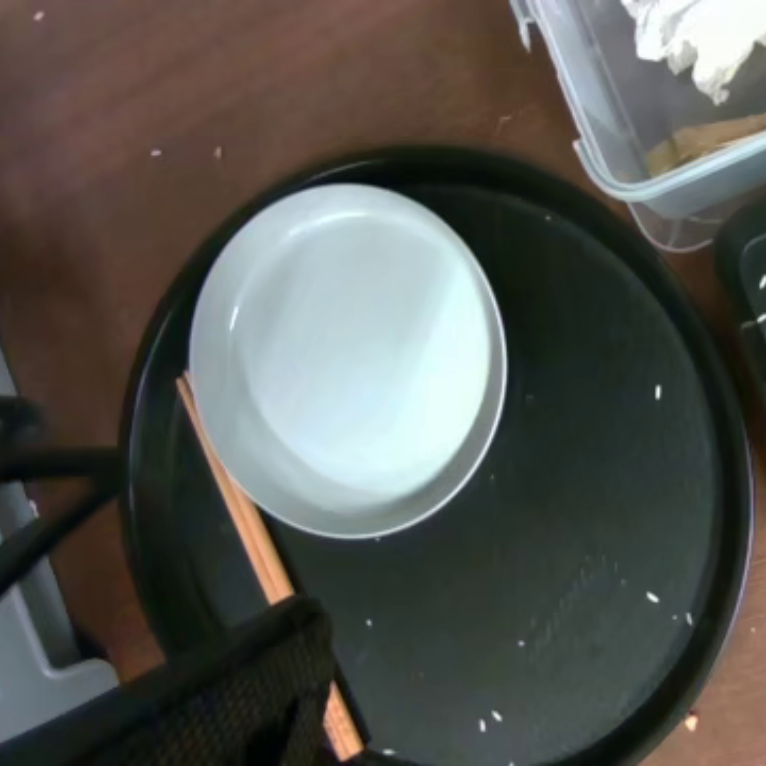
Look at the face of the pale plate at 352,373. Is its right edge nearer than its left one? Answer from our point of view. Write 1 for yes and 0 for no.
1
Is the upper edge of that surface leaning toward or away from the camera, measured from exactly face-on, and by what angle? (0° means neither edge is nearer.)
Toward the camera by 2 deg
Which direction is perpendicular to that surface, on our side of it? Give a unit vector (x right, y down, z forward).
(-0.54, 0.04, -0.84)
